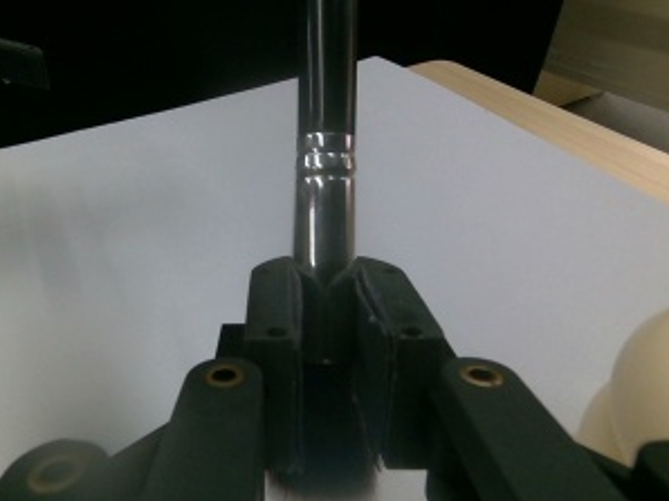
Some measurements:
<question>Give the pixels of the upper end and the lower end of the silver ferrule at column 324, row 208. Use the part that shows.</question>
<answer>column 323, row 133 and column 325, row 281</answer>
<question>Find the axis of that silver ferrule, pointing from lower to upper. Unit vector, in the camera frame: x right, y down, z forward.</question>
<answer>[-0.01, -1.00, -0.07]</answer>
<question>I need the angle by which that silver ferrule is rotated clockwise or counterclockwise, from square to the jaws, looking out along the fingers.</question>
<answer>CCW by 1°</answer>
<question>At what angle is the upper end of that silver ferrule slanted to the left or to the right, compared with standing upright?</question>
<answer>right by 2°</answer>
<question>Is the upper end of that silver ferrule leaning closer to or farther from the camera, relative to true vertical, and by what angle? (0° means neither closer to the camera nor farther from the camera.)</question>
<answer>farther by 36°</answer>
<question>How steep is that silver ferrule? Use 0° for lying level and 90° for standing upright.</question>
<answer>54°</answer>
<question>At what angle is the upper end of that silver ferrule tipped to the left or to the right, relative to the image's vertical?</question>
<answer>left by 1°</answer>
